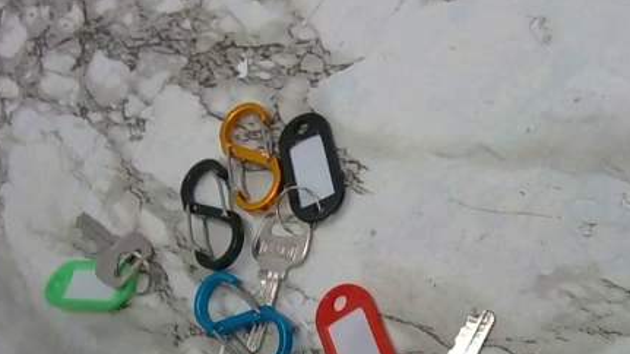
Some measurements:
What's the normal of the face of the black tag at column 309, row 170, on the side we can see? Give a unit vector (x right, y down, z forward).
(-0.50, -0.48, -0.72)
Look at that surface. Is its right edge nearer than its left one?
yes
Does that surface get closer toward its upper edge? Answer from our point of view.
no
